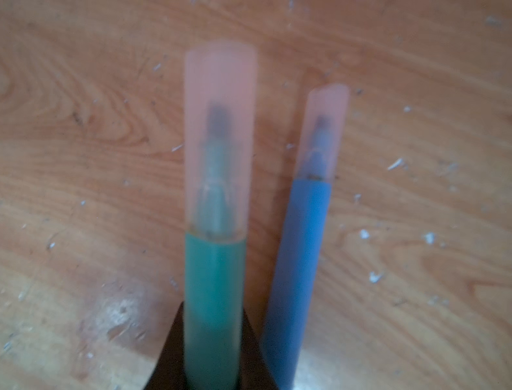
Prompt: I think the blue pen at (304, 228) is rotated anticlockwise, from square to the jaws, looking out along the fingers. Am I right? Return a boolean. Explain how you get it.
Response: Ends: upper (332, 84); lower (273, 385)
Axis, lower to upper (right, down, forward): (0.22, -0.97, 0.09)
Fingers: (-0.21, -0.47, 0.85)
Result: False

